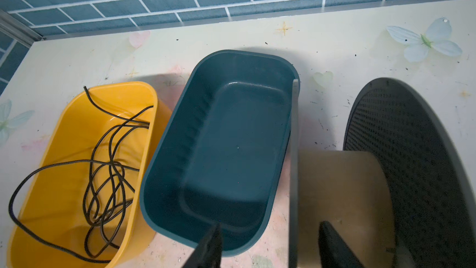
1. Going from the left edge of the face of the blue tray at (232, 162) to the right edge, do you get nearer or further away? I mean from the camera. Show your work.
Normal (right, down, forward): (-0.28, -0.34, -0.90)
Result: nearer
